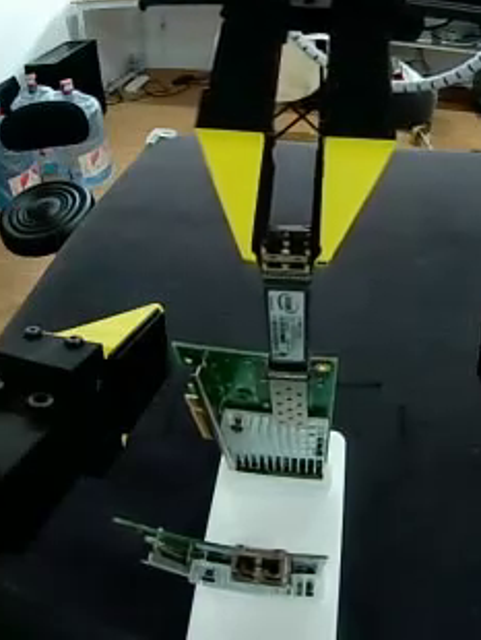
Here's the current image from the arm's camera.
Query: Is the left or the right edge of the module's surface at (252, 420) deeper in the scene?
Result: Left
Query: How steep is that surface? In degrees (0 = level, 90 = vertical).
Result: 85°
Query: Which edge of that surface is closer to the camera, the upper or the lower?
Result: Upper
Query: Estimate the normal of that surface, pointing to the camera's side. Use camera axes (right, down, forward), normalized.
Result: (-0.22, 0.72, -0.66)
